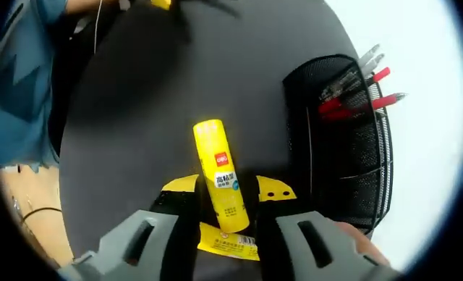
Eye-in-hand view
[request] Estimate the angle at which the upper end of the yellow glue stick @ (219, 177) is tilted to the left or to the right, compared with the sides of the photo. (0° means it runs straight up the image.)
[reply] 16 deg to the left
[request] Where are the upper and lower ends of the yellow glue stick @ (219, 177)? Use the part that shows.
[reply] (204, 121) and (237, 231)
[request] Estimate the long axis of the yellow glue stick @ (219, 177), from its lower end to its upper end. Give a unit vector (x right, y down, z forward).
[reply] (-0.27, -0.96, 0.06)
